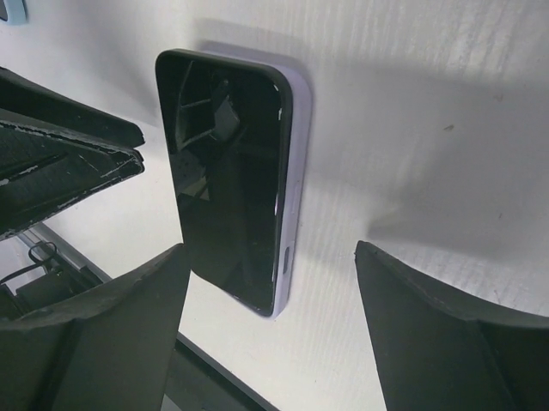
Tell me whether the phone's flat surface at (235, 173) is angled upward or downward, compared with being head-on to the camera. down
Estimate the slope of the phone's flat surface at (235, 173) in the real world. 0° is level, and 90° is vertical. 5°
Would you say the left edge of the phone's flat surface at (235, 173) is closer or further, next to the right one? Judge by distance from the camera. further
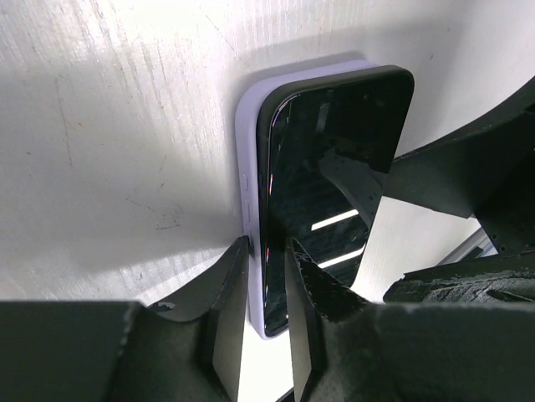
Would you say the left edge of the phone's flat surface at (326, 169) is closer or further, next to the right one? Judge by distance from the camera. closer
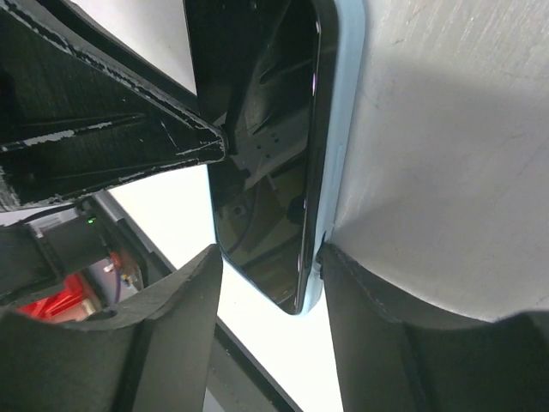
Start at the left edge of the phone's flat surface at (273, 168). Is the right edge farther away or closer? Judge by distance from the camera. closer
